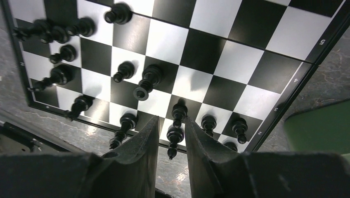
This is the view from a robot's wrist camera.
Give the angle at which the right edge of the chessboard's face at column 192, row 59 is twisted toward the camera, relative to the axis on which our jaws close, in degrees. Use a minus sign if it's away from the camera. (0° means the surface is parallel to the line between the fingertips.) 10
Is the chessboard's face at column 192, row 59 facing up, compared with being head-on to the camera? No
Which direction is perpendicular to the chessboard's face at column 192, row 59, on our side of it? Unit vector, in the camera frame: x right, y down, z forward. (-0.16, 0.52, -0.84)
